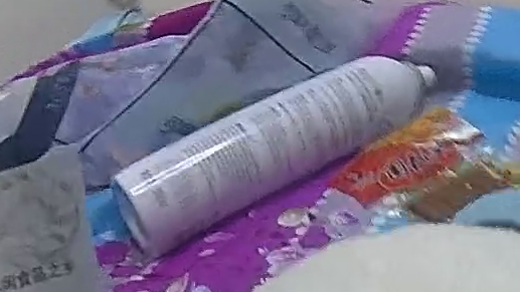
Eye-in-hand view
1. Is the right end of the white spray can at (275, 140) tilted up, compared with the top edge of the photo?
Yes
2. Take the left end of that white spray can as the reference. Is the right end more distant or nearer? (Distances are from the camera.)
More distant
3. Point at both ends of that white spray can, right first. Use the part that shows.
(430, 68) and (126, 224)
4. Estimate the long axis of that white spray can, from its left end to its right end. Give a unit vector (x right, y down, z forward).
[0.83, -0.43, 0.36]
